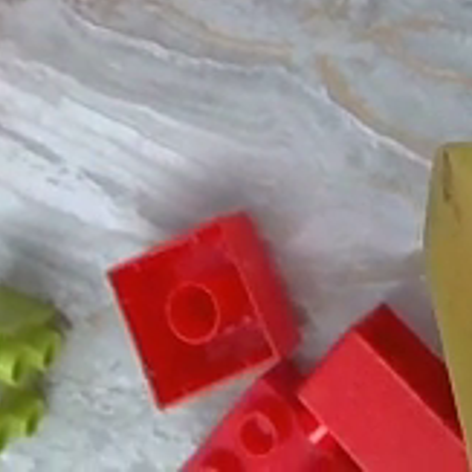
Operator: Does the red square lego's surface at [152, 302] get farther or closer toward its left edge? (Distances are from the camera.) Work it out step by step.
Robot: Normal (right, down, forward): (-0.24, 0.15, -0.96)
Result: Farther
